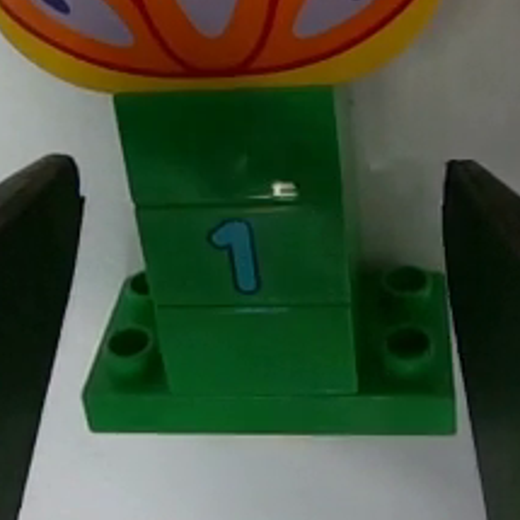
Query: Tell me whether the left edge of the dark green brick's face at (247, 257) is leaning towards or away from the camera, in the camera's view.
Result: Away.
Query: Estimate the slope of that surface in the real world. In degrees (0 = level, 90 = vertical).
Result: 1 deg.
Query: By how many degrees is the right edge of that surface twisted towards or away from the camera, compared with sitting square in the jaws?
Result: 6 deg towards.
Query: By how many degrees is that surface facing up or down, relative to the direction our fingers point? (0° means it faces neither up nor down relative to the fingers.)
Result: 24 deg up.
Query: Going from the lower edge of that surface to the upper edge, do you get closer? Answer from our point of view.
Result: Yes.
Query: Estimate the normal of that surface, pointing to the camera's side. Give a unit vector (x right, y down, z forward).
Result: (-0.14, 0.61, -0.78)
